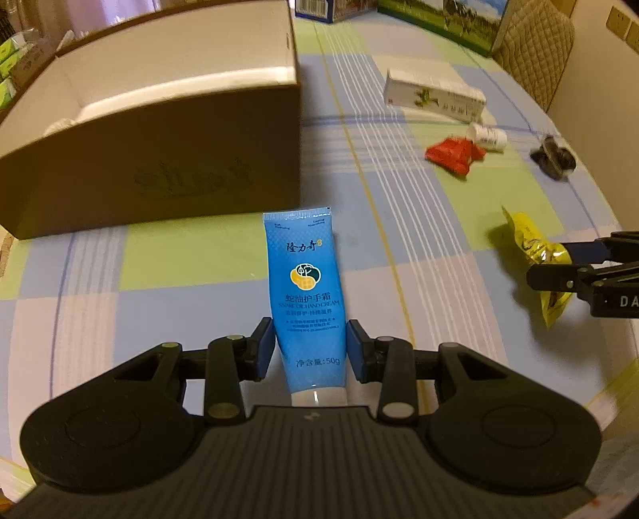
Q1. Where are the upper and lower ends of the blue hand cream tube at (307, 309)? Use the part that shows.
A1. (297, 209) and (319, 408)

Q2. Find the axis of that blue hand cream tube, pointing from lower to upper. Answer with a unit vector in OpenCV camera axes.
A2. x=-0.12, y=-0.87, z=0.47

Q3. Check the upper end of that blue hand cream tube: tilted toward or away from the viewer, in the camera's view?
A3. Away

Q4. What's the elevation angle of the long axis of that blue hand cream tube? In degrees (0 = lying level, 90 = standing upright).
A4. 3 deg

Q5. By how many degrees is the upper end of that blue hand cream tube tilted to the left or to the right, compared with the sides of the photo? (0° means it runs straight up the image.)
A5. Left by 6 deg

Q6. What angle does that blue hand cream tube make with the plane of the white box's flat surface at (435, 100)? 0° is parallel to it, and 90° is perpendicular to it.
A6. 78 deg

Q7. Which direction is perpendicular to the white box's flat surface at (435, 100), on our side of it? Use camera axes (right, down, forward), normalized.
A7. x=-0.09, y=0.87, z=-0.49

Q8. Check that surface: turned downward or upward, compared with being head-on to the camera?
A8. Down

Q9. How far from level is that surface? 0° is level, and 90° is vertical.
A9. 86 deg

